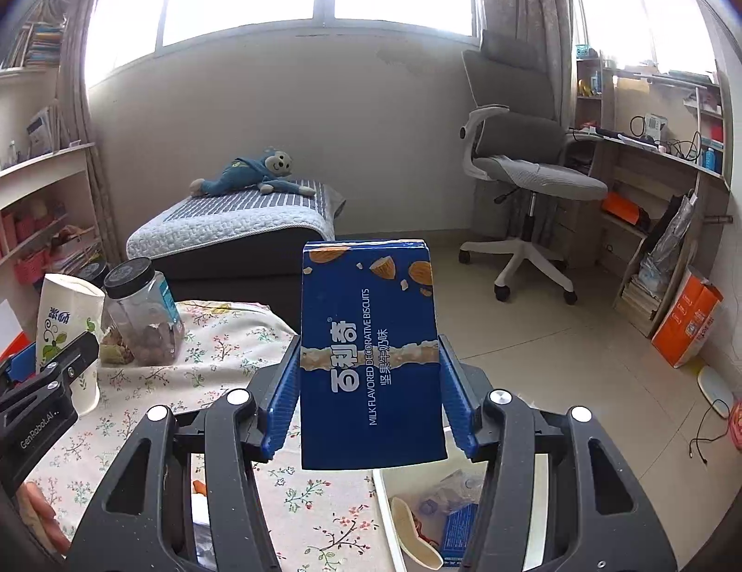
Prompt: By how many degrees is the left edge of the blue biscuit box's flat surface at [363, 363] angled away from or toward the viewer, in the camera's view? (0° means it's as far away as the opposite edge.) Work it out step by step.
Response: Normal (right, down, forward): (0.06, -0.31, -0.95)
Result: 2° toward

